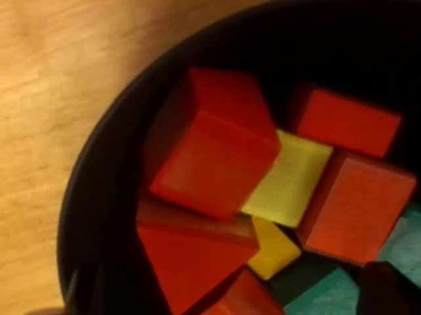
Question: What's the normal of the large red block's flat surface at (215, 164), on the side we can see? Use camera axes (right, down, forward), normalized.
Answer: x=0.12, y=0.49, z=-0.86

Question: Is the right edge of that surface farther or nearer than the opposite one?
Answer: Farther

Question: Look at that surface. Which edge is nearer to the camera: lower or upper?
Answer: Upper

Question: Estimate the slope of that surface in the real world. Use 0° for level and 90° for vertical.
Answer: 16°

